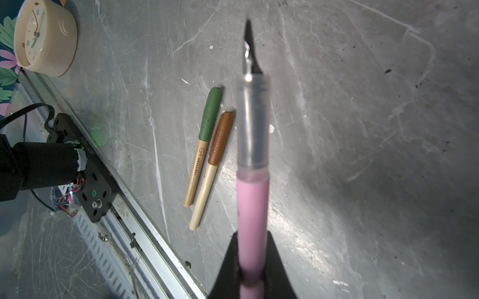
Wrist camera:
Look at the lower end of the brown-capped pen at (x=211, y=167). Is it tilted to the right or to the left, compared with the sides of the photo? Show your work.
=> Ends: lower (x=193, y=230); upper (x=228, y=111)
Result: left
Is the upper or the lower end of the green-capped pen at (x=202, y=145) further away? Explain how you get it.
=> Ends: lower (x=187, y=207); upper (x=216, y=87)
Axis, upper to lower (right, down, forward): (-0.27, 0.95, 0.16)
Result: lower
